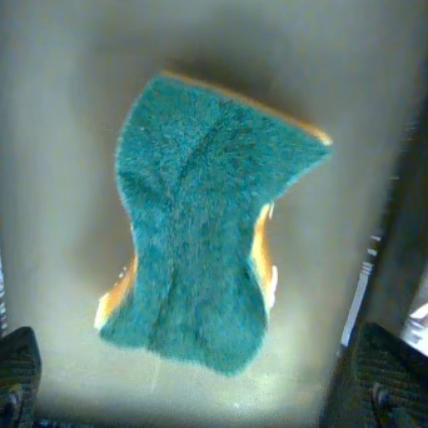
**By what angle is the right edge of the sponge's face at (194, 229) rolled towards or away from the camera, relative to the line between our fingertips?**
2° towards the camera

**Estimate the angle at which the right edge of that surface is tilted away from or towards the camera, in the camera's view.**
3° towards the camera

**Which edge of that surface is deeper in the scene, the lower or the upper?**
The lower edge

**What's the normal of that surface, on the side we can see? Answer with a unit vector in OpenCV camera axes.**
(-0.01, 0.40, -0.92)

